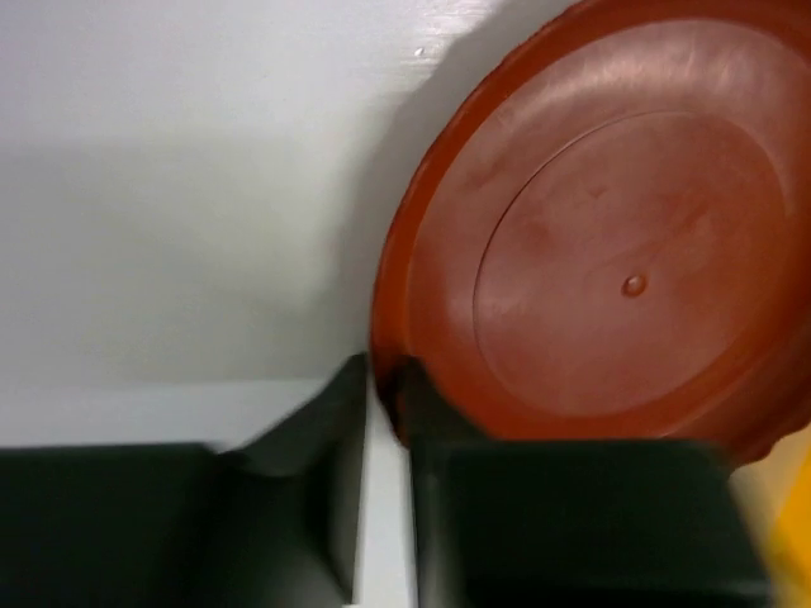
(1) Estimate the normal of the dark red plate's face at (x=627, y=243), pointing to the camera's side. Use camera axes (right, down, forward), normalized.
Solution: [0.19, 0.45, -0.87]
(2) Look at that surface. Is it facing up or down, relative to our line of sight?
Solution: Down
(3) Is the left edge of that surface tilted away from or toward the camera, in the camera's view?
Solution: Toward
